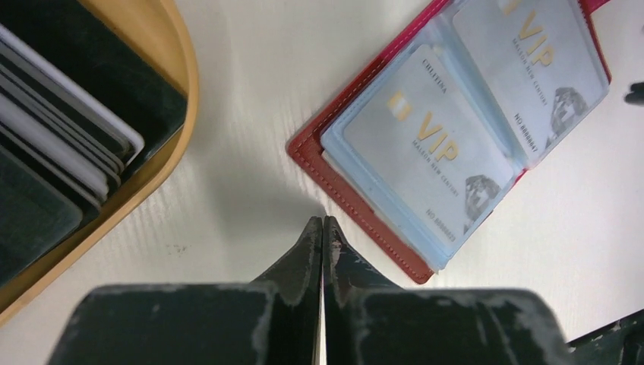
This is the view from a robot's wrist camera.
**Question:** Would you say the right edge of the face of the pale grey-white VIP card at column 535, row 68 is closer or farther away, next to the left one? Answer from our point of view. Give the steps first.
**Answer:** Normal (right, down, forward): (0.22, 0.20, -0.95)
Result: farther away

